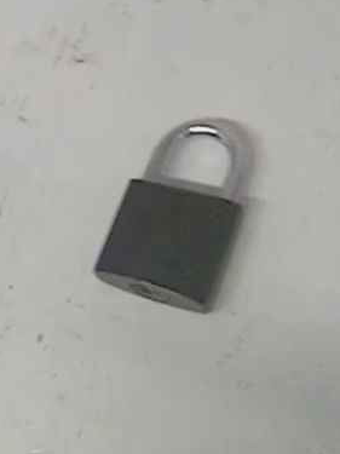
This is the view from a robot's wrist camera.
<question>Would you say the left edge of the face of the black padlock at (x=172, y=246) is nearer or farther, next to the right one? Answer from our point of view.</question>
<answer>farther</answer>
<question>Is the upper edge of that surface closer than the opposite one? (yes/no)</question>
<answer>no</answer>
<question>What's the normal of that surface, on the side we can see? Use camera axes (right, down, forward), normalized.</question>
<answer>x=-0.21, y=-0.47, z=-0.86</answer>
